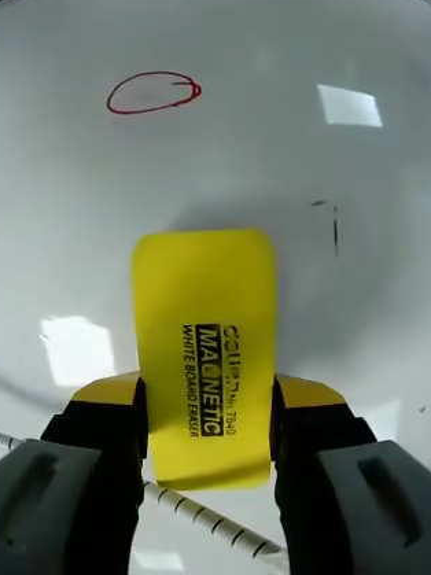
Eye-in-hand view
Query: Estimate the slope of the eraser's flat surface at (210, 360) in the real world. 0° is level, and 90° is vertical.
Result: 4°
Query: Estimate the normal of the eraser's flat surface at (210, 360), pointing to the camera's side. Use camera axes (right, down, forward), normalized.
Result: [0.01, 0.06, -1.00]
